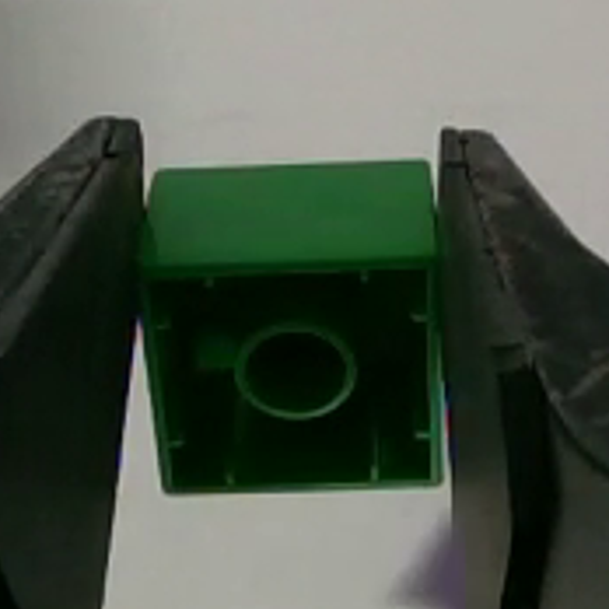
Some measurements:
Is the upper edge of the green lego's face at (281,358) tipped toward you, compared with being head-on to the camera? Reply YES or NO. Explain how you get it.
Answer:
Normal (right, down, forward): [0.03, 0.54, -0.84]
Result: YES
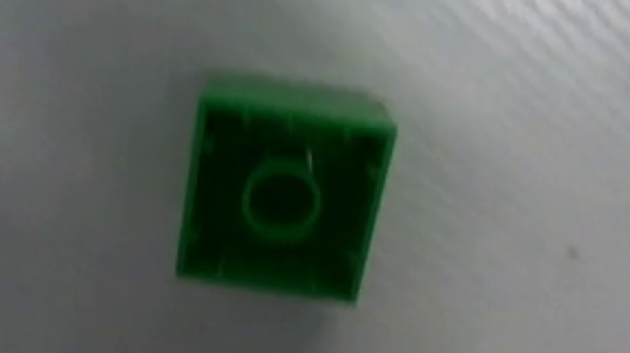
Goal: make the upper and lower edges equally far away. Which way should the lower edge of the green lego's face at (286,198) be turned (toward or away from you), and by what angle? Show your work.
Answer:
Normal (right, down, forward): [0.03, 0.29, -0.96]
Result: Turn it 19 deg toward me
